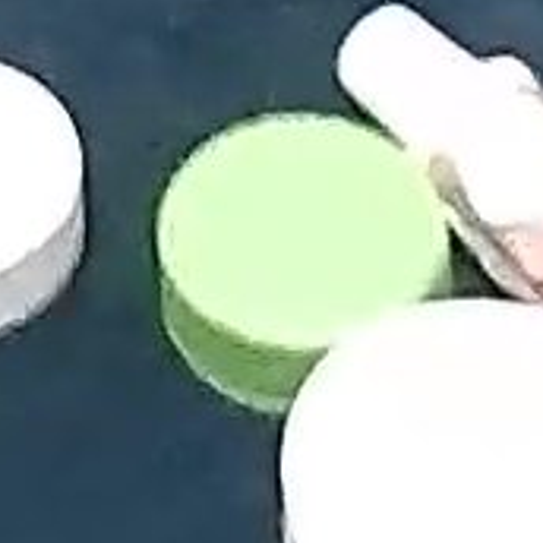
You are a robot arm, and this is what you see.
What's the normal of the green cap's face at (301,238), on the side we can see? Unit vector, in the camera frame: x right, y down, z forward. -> x=-0.04, y=-0.56, z=-0.82
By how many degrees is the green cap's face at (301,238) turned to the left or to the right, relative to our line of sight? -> To the left by 2°.
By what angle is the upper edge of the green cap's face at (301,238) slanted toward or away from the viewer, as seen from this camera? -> Away from the viewer by 35°.
